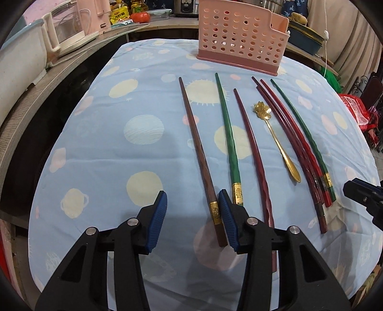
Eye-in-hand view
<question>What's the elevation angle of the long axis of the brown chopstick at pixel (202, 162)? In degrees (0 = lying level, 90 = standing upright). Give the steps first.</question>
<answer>Ends: lower (223, 247); upper (179, 77)
Axis, upper to lower (right, down, forward): [0.19, 0.84, -0.50]
Up: [0.00, -0.51, -0.86]
Result: 0°</answer>
